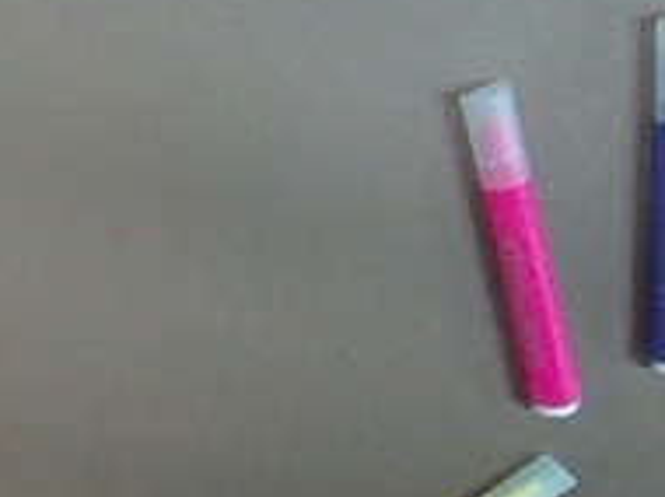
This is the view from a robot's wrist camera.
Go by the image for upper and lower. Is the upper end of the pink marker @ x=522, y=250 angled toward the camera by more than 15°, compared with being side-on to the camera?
yes
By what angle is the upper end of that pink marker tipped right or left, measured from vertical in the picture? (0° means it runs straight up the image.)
12° left
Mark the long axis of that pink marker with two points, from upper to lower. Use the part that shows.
x=487, y=85 and x=558, y=415
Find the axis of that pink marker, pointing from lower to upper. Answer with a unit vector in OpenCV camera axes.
[-0.24, -0.90, -0.37]
